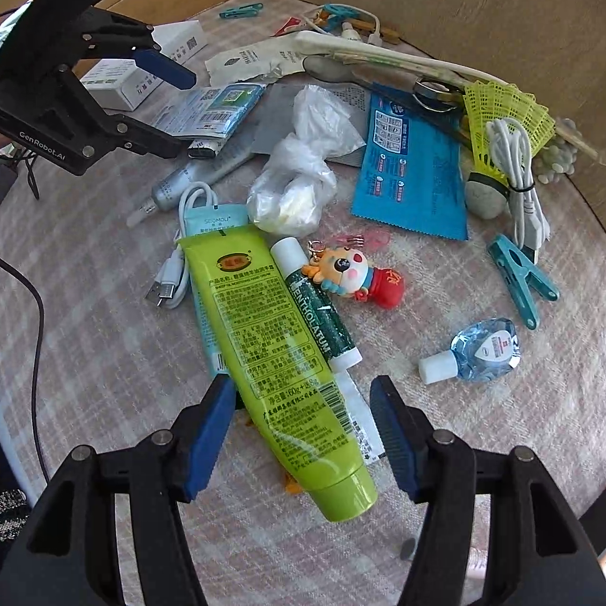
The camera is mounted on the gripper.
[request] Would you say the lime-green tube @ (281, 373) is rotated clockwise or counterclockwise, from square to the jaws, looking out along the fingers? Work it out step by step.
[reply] Ends: upper (214, 223); lower (357, 516)
Axis, lower to upper (right, down, forward): [-0.45, -0.84, 0.32]
Fingers: [-0.01, -0.25, 0.97]
Result: CCW
